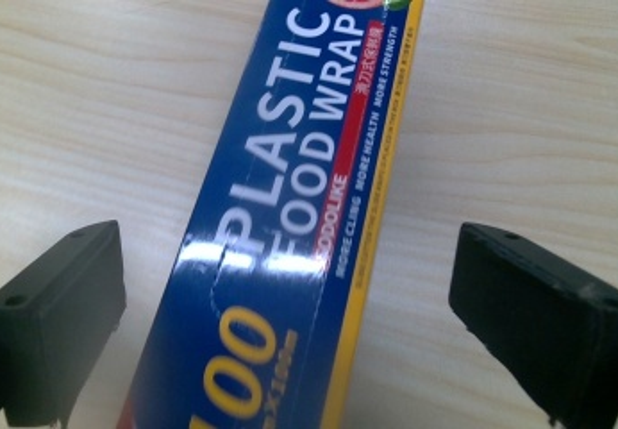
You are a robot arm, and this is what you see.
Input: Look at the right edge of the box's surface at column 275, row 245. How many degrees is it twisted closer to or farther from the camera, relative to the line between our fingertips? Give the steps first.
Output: Normal (right, down, forward): [0.08, -0.30, -0.95]
Line between the fingertips: [0.99, 0.01, 0.15]
Result: 4° closer
